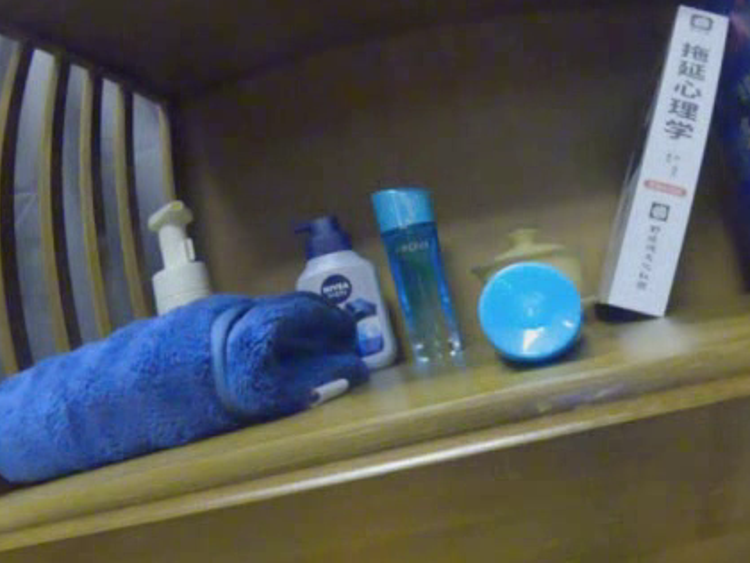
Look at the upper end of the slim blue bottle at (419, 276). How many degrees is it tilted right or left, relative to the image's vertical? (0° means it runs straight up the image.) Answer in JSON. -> {"direction": "left", "degrees": 15}
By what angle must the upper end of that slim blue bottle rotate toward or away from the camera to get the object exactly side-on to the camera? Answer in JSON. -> {"turn": "toward", "degrees": 1}
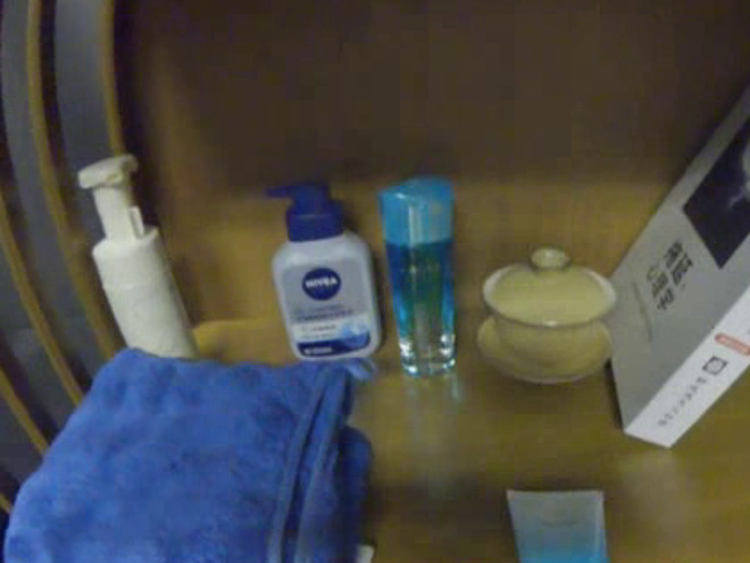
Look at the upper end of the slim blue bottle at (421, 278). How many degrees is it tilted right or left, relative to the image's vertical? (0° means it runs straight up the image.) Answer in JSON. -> {"direction": "left", "degrees": 3}
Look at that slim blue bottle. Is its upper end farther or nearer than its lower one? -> nearer
